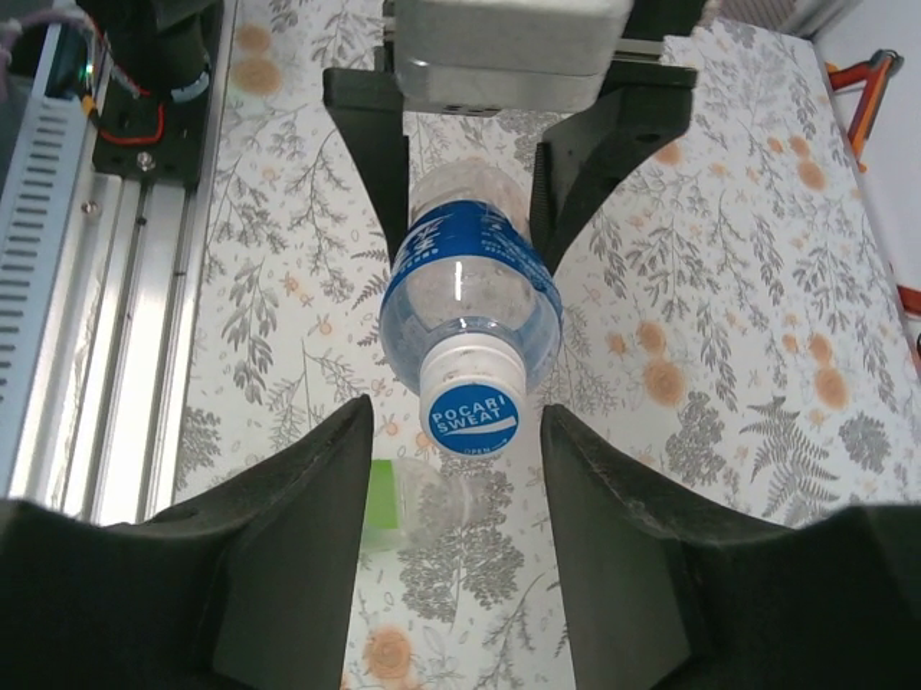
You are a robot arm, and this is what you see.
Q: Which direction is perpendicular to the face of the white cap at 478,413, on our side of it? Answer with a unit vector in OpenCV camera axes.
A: [-0.02, 0.50, -0.87]
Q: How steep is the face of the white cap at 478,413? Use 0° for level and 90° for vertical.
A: 52°
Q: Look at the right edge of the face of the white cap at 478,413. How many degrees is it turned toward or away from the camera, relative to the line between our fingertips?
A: 1° toward
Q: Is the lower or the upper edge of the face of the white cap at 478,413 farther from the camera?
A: lower
